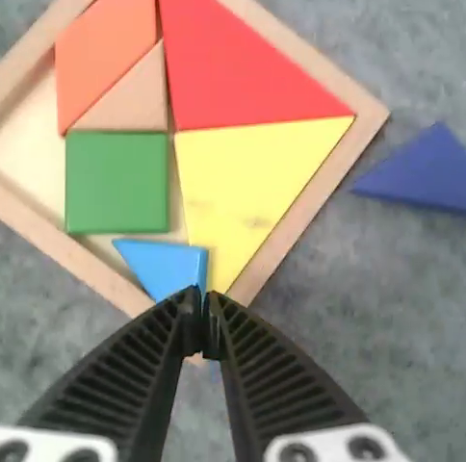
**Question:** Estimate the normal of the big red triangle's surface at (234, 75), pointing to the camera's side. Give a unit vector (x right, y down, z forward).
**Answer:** [0.14, -0.07, -0.99]

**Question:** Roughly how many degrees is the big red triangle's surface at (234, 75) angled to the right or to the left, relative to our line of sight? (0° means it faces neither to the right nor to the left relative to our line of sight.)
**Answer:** Right by 9°.

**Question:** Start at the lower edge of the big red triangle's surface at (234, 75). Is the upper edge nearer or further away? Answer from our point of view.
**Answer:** Further away.

